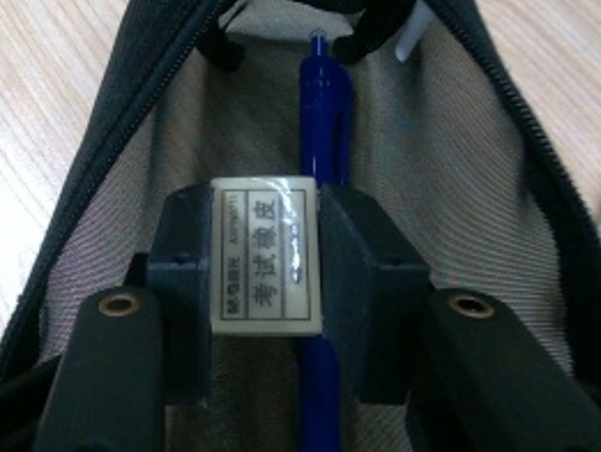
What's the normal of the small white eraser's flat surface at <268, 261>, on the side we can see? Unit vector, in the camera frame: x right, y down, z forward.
x=0.17, y=-0.23, z=-0.96
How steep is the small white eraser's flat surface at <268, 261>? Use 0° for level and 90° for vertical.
4°
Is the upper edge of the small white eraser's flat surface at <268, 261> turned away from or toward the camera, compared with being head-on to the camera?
away
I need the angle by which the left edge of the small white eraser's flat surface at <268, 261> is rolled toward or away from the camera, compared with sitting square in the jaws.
0°
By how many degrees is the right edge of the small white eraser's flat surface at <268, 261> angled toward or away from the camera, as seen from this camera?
away by 6°
